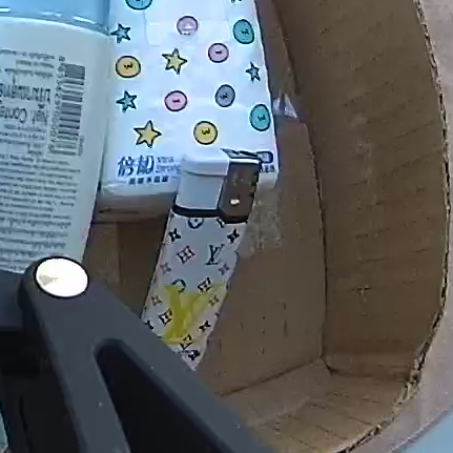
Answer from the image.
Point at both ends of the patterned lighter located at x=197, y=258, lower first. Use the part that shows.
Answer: x=165, y=363 and x=219, y=150
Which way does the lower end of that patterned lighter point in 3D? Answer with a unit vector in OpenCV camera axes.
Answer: [-0.16, 0.94, 0.31]
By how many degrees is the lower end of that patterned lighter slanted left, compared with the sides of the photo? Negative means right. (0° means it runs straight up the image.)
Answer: 14
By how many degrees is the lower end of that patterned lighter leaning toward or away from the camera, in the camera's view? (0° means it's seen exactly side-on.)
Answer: away by 21 degrees
